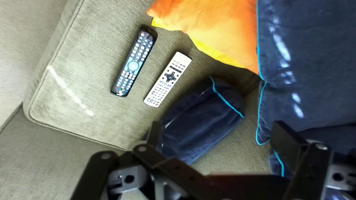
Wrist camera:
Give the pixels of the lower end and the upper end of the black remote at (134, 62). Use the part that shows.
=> (118, 95) and (151, 28)
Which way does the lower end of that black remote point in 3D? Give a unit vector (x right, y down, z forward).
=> (-0.50, 0.74, 0.45)
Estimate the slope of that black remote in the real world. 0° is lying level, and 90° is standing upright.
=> 3 degrees.
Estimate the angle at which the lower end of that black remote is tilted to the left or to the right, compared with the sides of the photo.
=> Left by 26 degrees.
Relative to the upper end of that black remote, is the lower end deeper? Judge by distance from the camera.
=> Yes.
